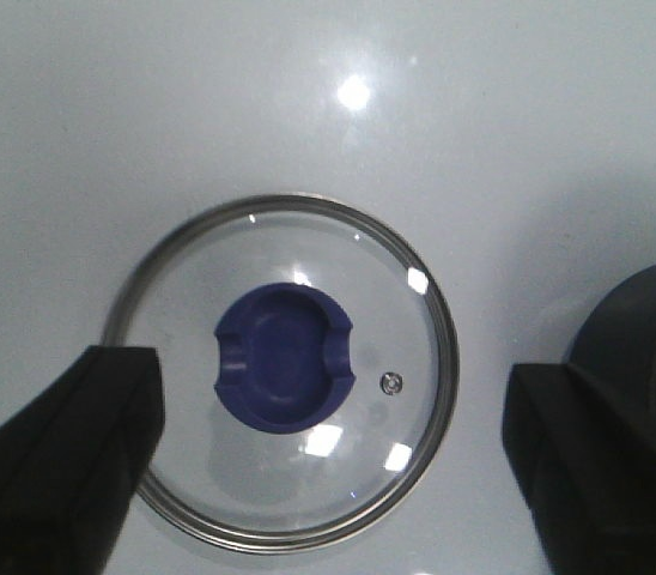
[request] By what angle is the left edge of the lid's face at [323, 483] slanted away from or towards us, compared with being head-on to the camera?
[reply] Towards by 4°
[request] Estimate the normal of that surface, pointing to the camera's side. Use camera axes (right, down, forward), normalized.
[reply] (0.07, -0.17, -0.98)
